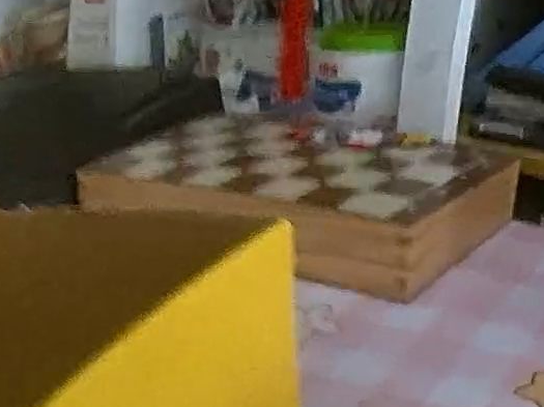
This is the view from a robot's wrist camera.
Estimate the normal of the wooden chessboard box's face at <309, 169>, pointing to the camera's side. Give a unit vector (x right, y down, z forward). [-0.07, -0.93, -0.36]
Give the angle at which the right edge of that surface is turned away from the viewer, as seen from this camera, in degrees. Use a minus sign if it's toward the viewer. -6
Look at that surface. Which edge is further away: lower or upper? Upper
